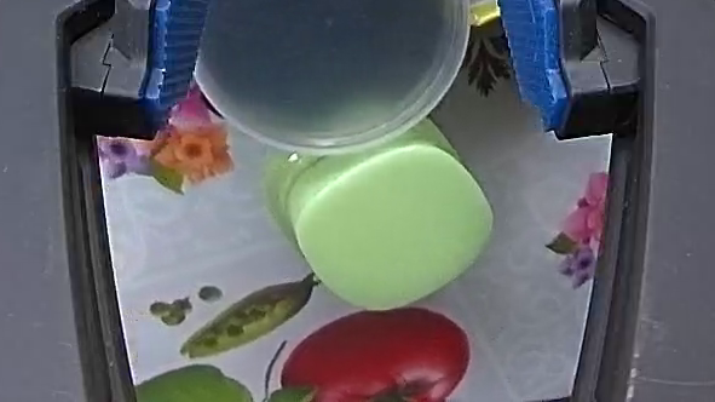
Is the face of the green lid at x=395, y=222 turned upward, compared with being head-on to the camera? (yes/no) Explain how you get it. Normal (right, down, forward): (0.23, 0.38, -0.90)
Result: no
